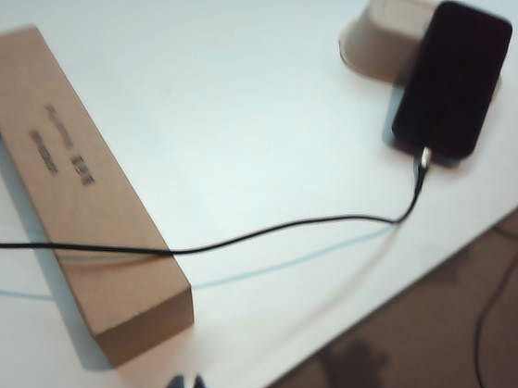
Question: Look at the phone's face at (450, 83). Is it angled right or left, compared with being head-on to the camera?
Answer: Right

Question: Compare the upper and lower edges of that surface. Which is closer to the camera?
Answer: The lower edge

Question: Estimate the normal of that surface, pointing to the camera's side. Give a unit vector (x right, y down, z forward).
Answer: (0.11, -0.24, -0.97)

